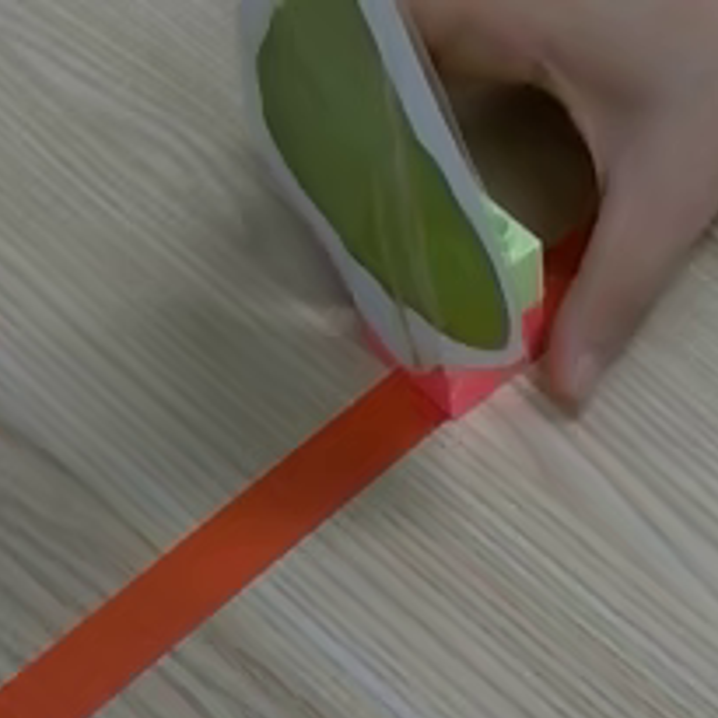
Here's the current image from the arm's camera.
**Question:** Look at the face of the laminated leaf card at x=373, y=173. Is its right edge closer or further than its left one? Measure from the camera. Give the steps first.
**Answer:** Normal (right, down, forward): [-0.61, 0.59, -0.53]
Result: closer

